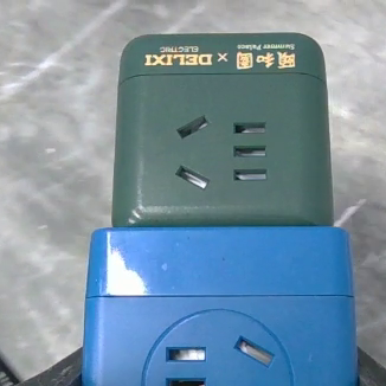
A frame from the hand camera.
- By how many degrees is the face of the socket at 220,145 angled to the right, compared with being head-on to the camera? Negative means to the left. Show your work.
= Normal (right, down, forward): x=-0.10, y=-0.40, z=-0.91
Result: -3
